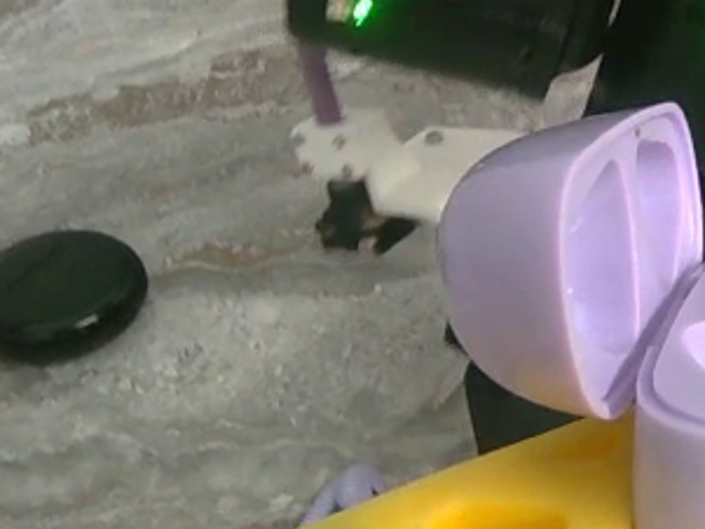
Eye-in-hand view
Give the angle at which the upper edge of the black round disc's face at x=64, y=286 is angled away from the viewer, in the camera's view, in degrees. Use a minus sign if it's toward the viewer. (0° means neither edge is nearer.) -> 39
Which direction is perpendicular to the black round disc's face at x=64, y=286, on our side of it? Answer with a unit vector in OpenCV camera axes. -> [0.02, -0.63, -0.77]
